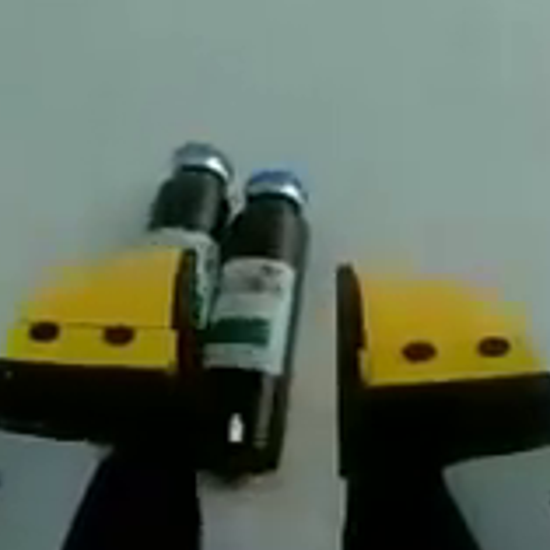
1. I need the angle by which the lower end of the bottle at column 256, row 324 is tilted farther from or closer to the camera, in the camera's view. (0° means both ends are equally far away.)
Closer by 25°
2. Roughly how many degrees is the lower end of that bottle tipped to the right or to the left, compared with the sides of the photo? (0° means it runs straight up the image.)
Left by 7°
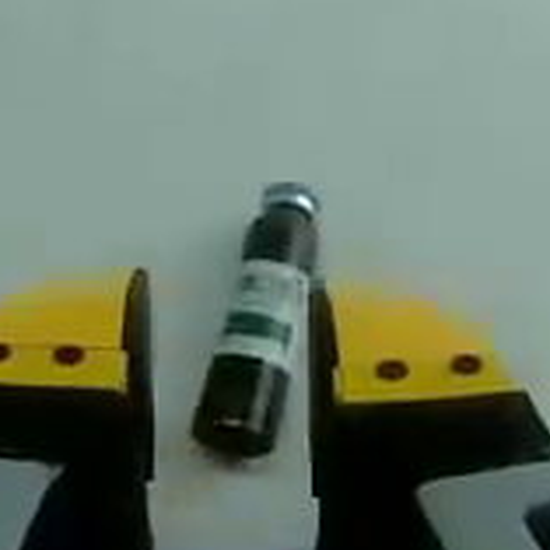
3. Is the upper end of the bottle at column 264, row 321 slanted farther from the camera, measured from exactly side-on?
Yes
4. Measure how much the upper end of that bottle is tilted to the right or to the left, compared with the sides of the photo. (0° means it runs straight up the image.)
Right by 14°
